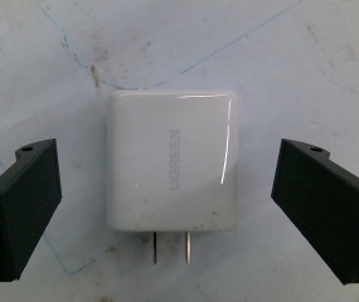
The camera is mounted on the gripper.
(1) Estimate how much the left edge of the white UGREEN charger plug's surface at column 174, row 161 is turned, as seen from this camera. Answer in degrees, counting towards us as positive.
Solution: 6
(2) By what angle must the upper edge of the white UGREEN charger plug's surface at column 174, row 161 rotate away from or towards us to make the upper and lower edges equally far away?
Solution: 0 degrees
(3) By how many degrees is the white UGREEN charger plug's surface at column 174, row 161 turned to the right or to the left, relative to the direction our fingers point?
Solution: 1 degree left
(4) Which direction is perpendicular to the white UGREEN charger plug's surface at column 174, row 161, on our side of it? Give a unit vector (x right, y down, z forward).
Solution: x=0.12, y=-0.03, z=-0.99
